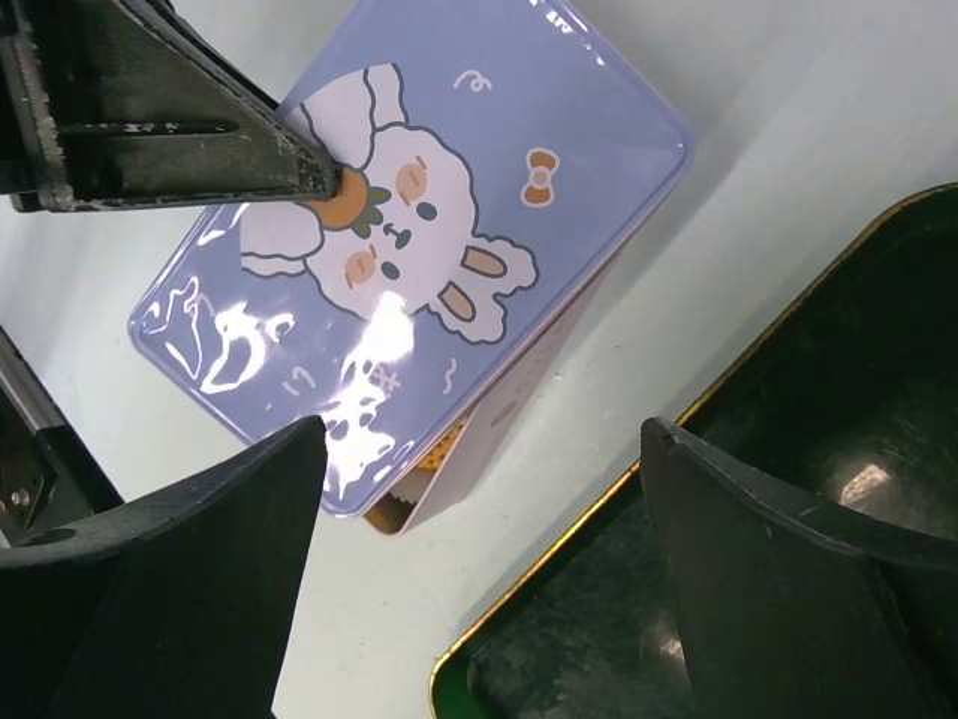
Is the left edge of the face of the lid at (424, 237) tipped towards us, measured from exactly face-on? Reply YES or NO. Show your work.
Normal (right, down, forward): (-0.19, 0.19, -0.96)
Result: NO
